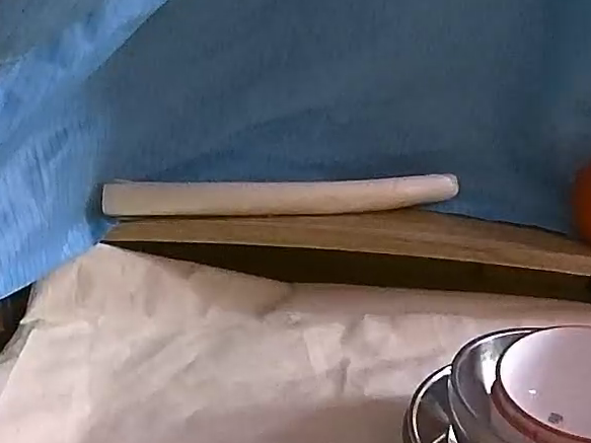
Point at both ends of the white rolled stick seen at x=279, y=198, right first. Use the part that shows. x=458, y=198 and x=101, y=208
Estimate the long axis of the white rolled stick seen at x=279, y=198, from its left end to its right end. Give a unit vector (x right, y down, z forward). x=0.98, y=-0.02, z=0.21
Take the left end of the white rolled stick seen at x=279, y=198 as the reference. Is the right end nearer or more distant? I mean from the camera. More distant.
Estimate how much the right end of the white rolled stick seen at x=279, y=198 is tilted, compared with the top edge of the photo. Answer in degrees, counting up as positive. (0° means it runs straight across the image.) 2
